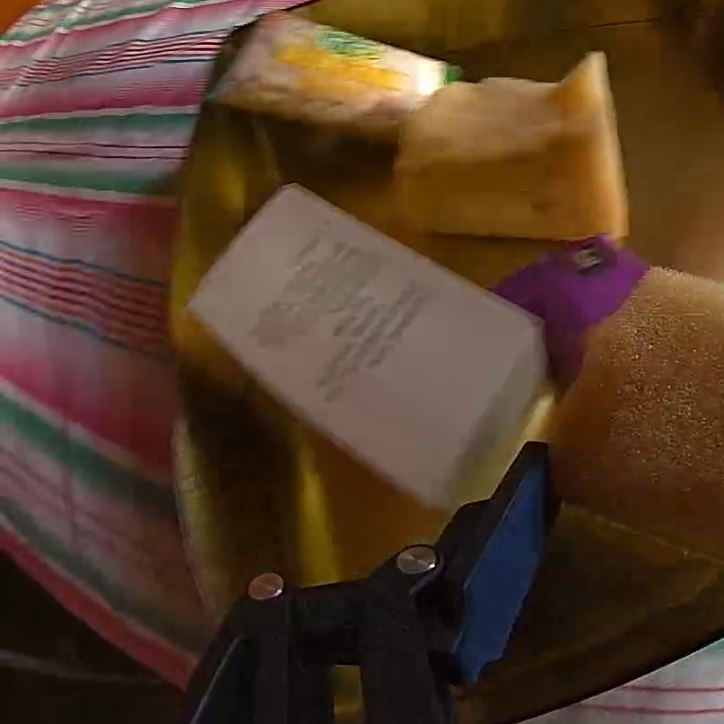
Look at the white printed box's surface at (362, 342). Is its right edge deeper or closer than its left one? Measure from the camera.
closer

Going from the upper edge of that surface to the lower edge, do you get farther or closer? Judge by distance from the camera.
closer

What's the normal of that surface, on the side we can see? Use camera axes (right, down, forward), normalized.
x=-0.32, y=-0.41, z=-0.85

